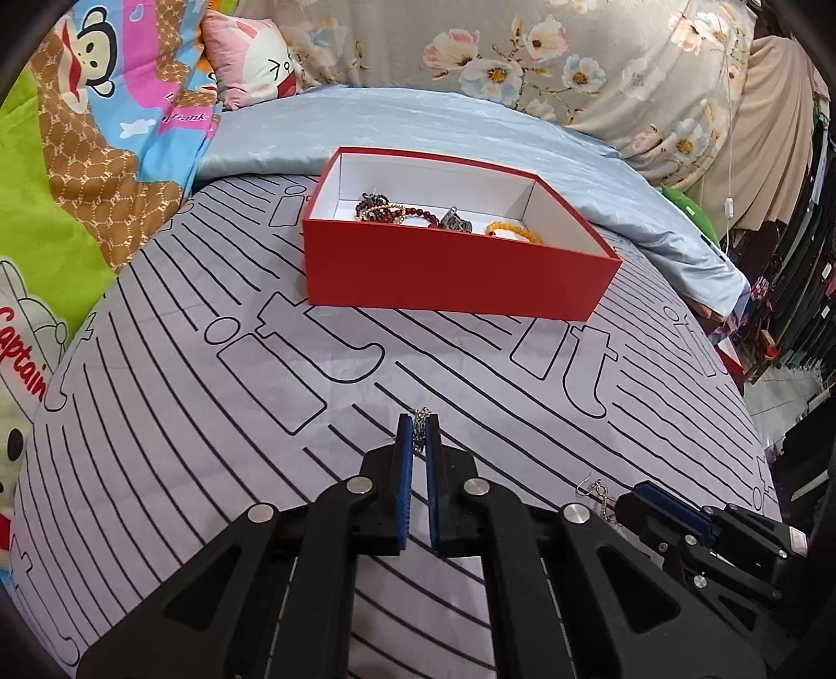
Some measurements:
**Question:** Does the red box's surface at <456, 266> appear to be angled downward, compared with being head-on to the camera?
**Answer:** Yes.

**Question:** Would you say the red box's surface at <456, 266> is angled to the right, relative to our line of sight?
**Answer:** Yes.

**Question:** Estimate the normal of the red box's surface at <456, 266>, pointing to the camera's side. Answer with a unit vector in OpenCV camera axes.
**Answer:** (0.08, 0.77, -0.64)

